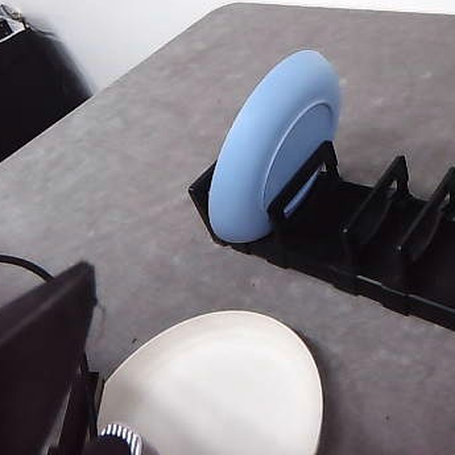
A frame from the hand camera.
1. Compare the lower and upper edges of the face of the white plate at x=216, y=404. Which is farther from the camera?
upper
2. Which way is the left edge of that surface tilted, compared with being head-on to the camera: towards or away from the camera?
away
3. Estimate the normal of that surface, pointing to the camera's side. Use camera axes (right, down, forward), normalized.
(-0.36, -0.69, -0.63)
